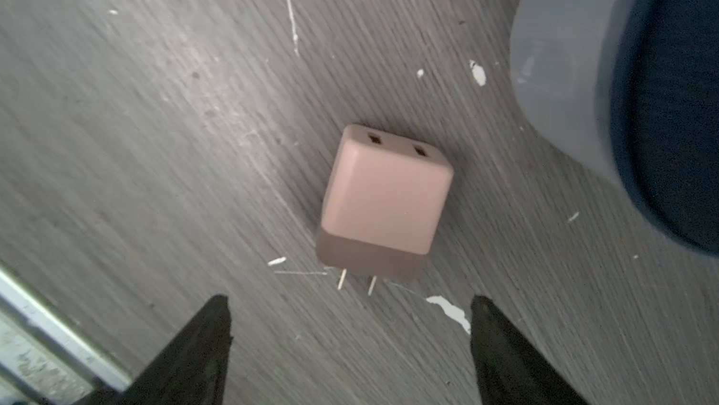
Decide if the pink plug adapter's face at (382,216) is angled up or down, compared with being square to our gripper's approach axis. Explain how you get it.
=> Normal (right, down, forward): (0.06, 0.46, -0.89)
Fingers: (0.02, -0.62, 0.78)
Result: up
